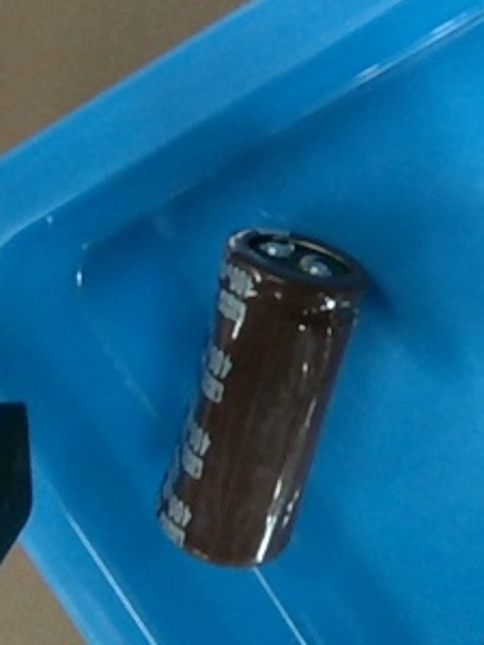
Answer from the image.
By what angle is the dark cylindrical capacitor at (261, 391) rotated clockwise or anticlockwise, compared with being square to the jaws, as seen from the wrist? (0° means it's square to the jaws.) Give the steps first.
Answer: Ends: lower (207, 559); upper (310, 240)
Axis, upper to lower (right, down, forward): (-0.27, 0.88, 0.40)
Fingers: (0.10, -0.30, 0.95)
Result: clockwise by 19 deg
